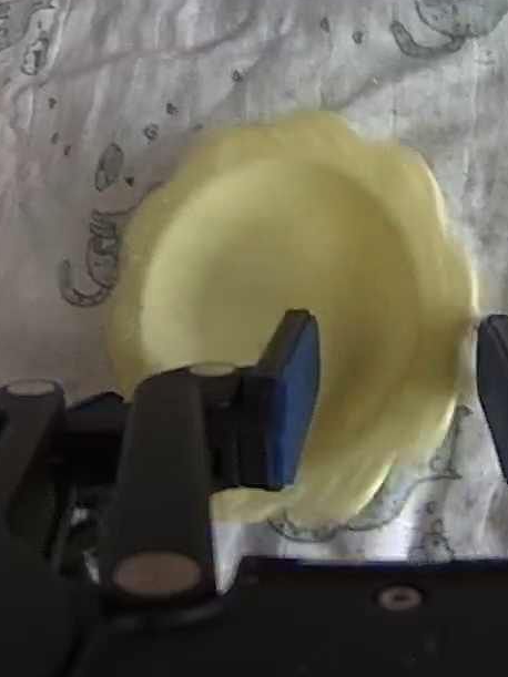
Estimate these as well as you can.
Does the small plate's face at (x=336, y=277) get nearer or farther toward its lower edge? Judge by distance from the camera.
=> Nearer
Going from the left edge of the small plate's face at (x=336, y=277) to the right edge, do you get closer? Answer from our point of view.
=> Yes
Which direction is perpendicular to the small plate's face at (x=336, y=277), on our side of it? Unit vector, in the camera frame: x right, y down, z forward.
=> (-0.50, -0.16, -0.85)
